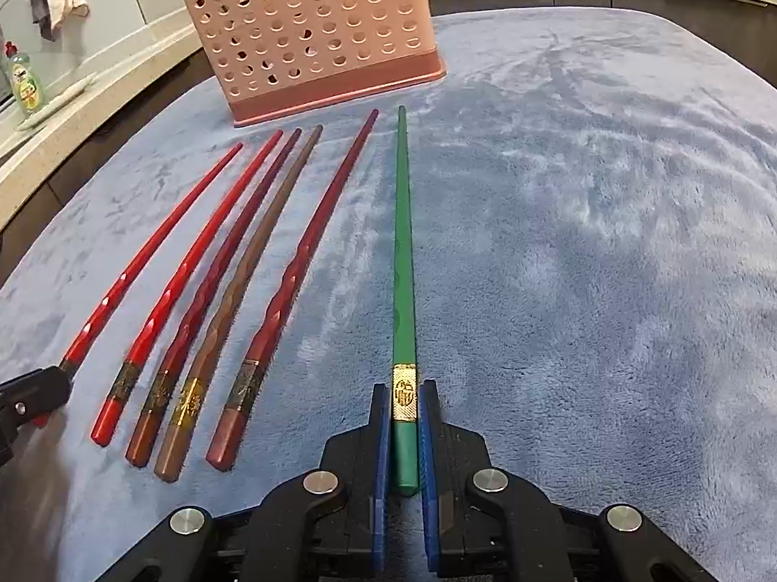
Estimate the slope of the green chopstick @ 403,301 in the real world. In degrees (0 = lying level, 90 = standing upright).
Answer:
1 degree
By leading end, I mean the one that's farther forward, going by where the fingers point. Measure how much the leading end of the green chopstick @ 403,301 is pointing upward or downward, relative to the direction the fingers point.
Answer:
Up by 31 degrees
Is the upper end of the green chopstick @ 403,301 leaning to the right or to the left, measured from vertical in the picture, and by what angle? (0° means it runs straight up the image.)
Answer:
Left by 1 degree
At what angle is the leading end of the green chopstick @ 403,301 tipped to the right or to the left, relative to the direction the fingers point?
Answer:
Left by 1 degree
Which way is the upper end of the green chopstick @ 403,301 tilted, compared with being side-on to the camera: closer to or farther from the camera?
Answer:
Farther
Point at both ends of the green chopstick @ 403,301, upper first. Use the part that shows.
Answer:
402,106 and 406,496
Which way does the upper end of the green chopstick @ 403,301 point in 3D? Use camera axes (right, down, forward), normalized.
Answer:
x=0.02, y=-0.71, z=0.70
